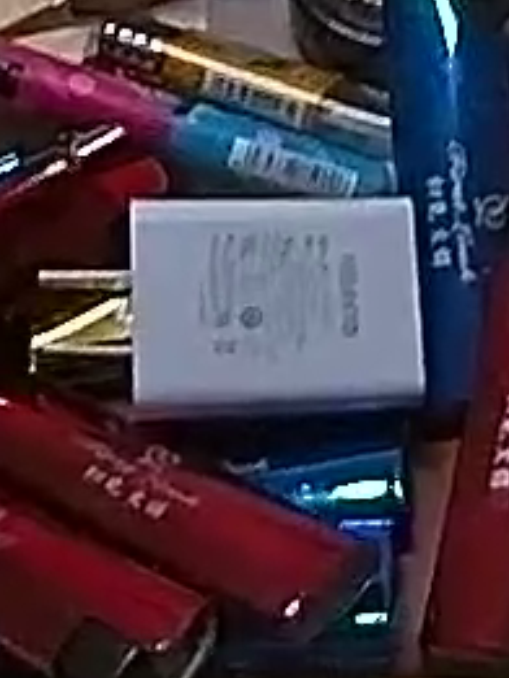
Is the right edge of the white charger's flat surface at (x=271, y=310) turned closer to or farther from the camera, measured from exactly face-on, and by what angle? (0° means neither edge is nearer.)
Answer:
5° farther from the camera
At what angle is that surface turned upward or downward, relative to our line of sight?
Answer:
13° upward
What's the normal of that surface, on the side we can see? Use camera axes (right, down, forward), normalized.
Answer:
[0.07, -0.21, -0.98]
